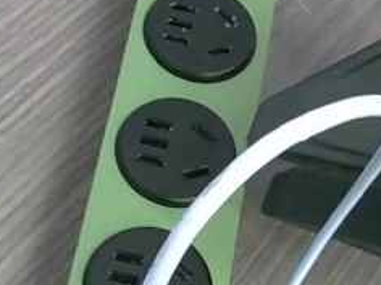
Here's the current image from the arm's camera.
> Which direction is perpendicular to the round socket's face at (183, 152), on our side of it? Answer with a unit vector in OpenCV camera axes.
x=0.25, y=-0.53, z=-0.81
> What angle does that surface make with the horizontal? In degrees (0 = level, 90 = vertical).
13 degrees
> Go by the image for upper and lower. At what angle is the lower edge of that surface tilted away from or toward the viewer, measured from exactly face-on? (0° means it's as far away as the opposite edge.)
toward by 32 degrees
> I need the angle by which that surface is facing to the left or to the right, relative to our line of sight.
right by 16 degrees
